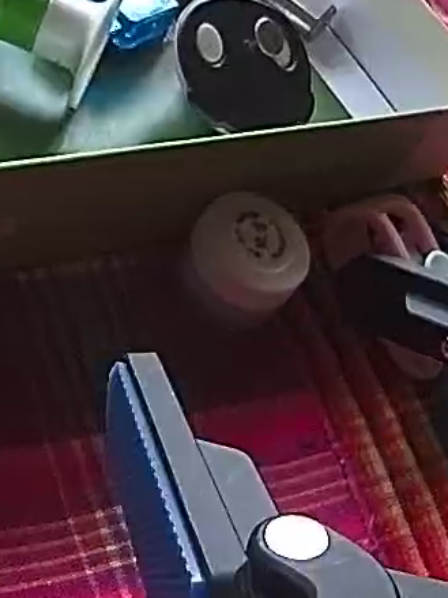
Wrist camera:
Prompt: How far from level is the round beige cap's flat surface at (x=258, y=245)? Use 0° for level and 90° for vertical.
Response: 3°.

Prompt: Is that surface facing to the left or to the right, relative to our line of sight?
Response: Right.

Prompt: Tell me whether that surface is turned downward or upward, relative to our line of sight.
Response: Up.

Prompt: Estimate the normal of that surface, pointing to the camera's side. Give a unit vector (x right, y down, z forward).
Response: [0.46, -0.49, -0.74]

